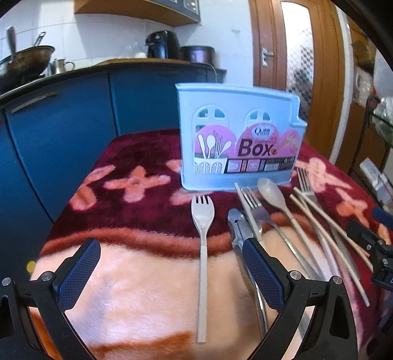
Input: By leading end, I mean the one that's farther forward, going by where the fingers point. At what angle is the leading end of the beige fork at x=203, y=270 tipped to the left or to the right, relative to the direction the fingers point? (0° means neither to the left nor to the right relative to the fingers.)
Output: 7° to the right
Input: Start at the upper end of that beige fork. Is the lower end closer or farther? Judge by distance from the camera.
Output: Closer
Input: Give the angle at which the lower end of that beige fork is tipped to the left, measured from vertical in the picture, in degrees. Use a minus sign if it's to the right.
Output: 1
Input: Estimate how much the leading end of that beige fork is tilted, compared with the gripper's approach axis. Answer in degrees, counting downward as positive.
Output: -24
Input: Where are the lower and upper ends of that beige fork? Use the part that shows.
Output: x=200, y=343 and x=202, y=195
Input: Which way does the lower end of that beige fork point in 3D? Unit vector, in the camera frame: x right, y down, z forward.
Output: [0.01, 0.58, -0.81]
